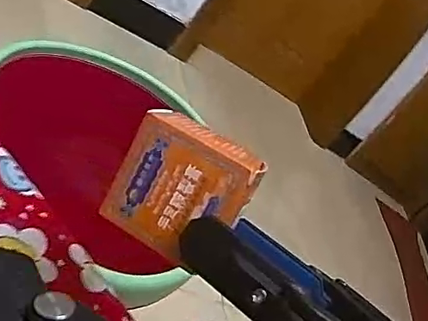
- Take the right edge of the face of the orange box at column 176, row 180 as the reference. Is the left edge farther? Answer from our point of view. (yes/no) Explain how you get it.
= Normal (right, down, forward): [-0.14, 0.14, -0.98]
Result: yes
